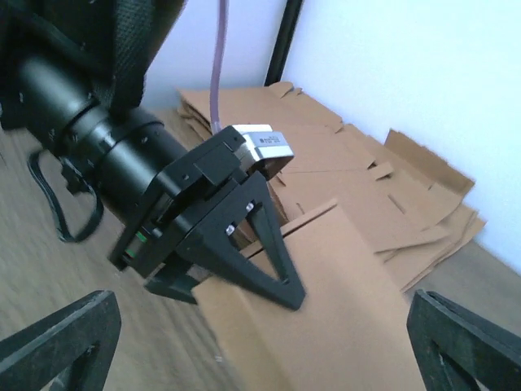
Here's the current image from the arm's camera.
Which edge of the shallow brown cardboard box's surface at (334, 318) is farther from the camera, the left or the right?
Right
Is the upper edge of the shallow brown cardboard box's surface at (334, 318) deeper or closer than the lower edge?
Deeper
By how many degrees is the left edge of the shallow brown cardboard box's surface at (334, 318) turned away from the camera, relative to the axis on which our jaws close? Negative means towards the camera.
-26
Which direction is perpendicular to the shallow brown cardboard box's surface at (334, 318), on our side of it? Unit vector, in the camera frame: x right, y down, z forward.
(0.43, -0.57, -0.70)
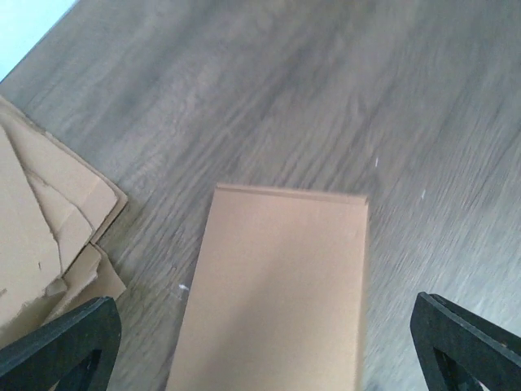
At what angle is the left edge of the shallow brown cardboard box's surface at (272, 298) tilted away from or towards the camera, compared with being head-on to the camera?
Away by 10 degrees
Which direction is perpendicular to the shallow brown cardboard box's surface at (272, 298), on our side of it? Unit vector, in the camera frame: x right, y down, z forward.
(-0.21, -0.37, -0.91)
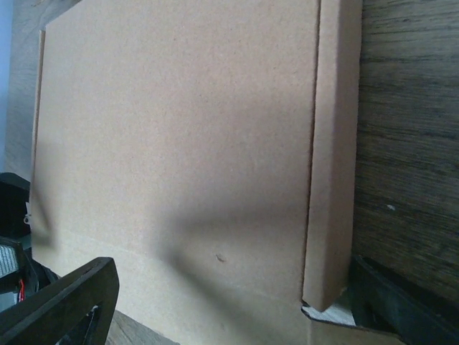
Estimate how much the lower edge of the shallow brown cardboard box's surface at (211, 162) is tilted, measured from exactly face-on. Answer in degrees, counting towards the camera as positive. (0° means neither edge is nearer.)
3
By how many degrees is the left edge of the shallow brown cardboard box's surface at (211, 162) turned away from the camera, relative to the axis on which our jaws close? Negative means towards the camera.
36
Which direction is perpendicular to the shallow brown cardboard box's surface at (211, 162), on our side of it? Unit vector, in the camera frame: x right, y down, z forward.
(-0.60, -0.01, -0.80)
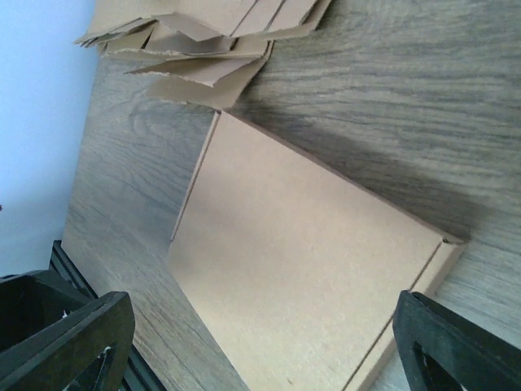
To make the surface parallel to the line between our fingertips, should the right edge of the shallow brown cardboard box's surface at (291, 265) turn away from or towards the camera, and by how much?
Turn it away from the camera by 43 degrees
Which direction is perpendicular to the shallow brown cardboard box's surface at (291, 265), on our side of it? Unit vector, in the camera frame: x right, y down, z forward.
(-0.69, -0.09, -0.72)
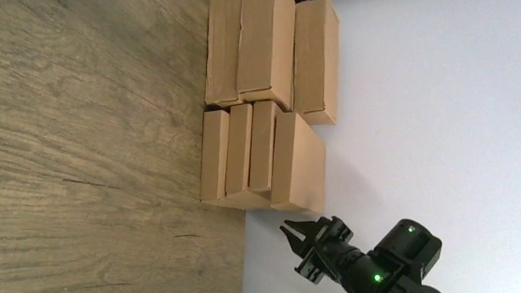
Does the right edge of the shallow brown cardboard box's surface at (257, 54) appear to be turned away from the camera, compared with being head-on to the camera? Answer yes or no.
No
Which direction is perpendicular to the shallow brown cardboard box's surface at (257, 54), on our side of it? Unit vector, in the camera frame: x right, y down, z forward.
(-0.31, -0.24, -0.92)
